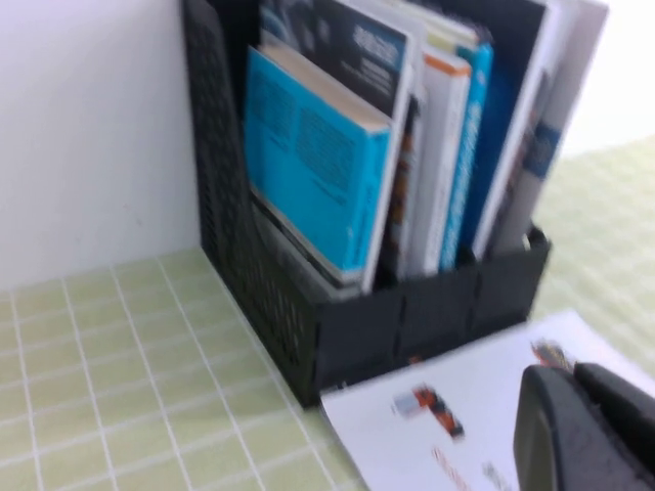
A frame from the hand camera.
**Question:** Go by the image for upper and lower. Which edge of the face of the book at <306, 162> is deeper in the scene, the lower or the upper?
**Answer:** lower

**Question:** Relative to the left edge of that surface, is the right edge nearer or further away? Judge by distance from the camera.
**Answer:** nearer

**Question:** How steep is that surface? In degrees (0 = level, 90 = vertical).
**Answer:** 85 degrees

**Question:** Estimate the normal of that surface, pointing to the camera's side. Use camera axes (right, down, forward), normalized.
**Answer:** (-0.85, 0.17, -0.49)

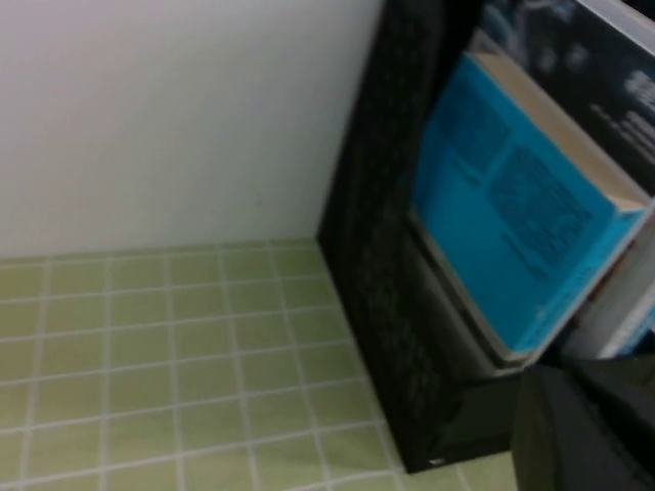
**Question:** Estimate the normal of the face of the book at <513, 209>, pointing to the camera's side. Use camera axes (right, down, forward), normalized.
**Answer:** (-0.91, -0.04, -0.40)

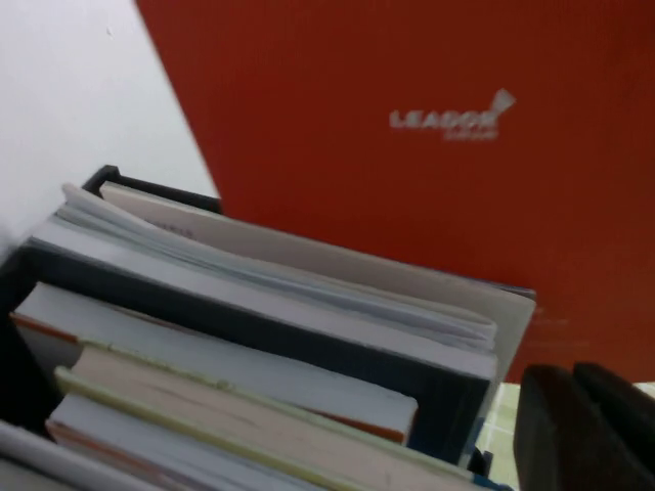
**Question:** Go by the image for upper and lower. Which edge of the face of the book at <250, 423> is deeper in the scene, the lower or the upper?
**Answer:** upper

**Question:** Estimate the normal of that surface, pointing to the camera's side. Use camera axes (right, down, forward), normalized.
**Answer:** (0.04, -0.75, -0.66)

